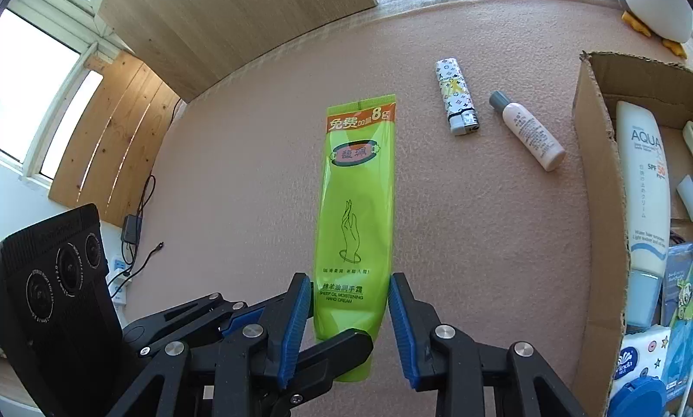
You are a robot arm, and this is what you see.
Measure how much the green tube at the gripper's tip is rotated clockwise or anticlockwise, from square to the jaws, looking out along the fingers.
Clockwise by 7 deg
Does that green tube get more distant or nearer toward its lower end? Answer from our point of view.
Nearer
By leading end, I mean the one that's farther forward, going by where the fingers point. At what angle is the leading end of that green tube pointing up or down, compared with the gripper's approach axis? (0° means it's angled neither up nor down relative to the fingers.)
Up by 60 deg
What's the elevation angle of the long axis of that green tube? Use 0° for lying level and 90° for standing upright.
2 deg
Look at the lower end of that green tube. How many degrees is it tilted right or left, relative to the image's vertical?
Left by 6 deg
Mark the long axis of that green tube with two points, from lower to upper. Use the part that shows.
341,342 and 366,91
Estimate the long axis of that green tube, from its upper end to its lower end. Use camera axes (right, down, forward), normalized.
(-0.10, 0.96, -0.28)
